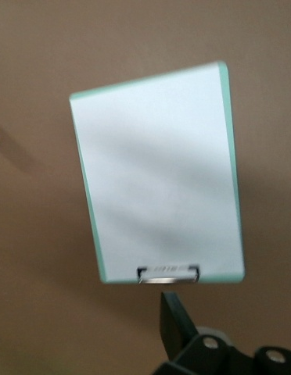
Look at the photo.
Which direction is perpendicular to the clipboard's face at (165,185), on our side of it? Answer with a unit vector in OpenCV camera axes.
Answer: x=-0.12, y=0.20, z=-0.97
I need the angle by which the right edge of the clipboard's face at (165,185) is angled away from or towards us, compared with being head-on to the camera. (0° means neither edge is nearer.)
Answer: 3° towards
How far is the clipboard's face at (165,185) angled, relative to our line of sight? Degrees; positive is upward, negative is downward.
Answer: -11
